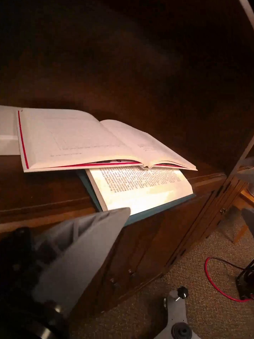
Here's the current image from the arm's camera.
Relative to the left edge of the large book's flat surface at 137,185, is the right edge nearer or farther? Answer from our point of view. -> farther
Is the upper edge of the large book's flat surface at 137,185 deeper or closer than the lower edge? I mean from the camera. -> deeper
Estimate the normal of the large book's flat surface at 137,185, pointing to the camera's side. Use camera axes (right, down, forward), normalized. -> (0.46, -0.66, -0.60)
